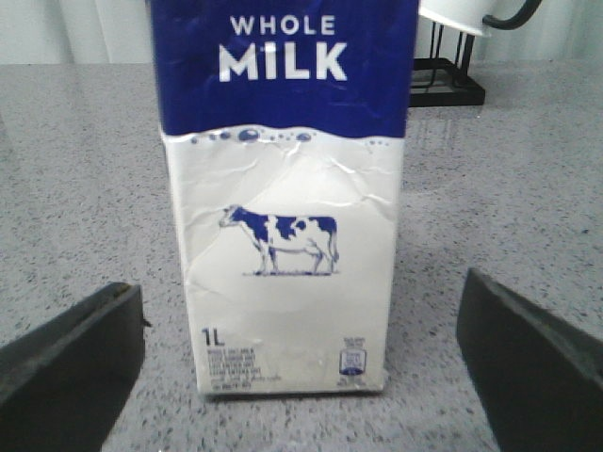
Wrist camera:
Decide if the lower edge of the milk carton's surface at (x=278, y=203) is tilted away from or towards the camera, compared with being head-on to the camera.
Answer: Away from the camera.
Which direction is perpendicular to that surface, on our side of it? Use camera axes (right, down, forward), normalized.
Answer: x=0.02, y=0.50, z=-0.87
